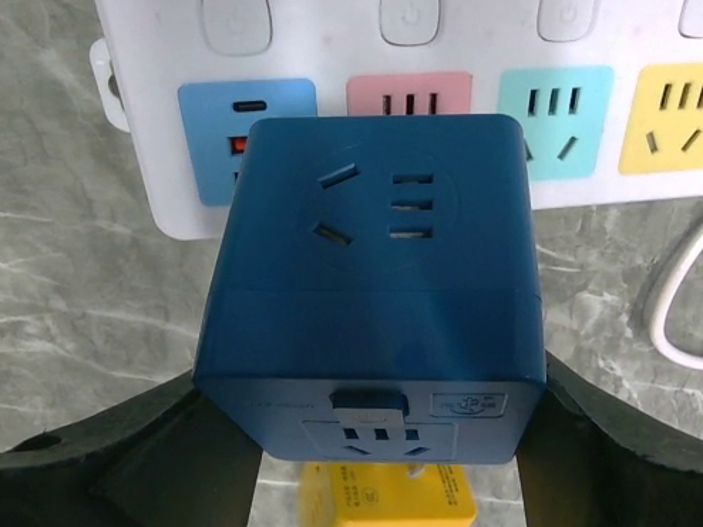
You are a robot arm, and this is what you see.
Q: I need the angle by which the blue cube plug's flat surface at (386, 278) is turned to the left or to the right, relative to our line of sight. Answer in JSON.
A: {"direction": "left", "degrees": 6}
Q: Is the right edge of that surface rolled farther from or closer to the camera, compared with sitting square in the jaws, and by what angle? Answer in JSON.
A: {"direction": "closer", "degrees": 2}
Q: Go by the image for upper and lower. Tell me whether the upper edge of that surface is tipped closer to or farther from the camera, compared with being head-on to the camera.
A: Farther.
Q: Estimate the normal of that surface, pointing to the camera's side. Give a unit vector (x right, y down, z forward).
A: [-0.14, -0.51, -0.85]
